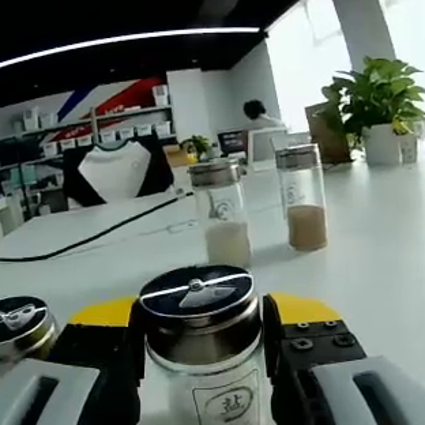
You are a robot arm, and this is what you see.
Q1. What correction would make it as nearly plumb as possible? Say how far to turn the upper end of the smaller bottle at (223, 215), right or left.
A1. 0°.

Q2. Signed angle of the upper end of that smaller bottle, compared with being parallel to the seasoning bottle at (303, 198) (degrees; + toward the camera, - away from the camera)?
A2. 1

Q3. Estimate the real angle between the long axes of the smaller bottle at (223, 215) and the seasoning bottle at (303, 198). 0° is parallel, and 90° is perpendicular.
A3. 2°.

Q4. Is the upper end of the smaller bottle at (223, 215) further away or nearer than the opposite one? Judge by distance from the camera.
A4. Nearer.

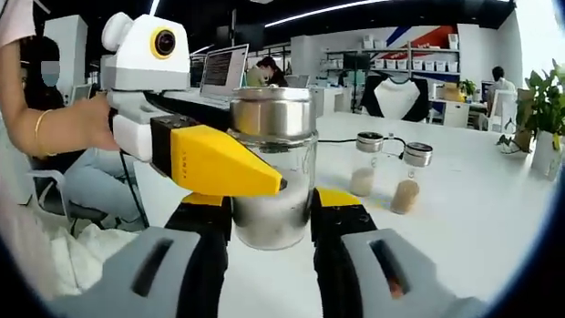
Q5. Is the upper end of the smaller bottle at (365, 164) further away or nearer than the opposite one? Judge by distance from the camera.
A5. Nearer.

